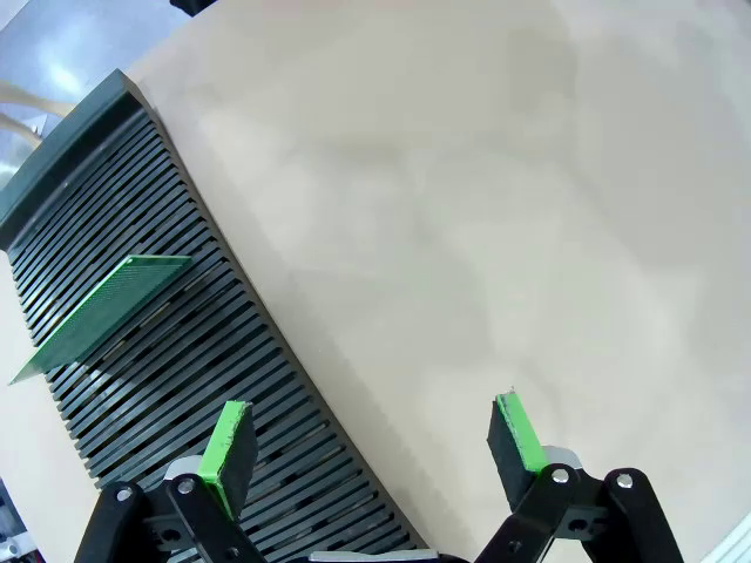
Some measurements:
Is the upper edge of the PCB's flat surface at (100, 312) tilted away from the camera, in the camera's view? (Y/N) N
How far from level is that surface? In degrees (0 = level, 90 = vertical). 79 deg
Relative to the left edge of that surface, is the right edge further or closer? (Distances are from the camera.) further
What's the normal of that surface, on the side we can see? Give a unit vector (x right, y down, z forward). [0.57, 0.82, 0.02]
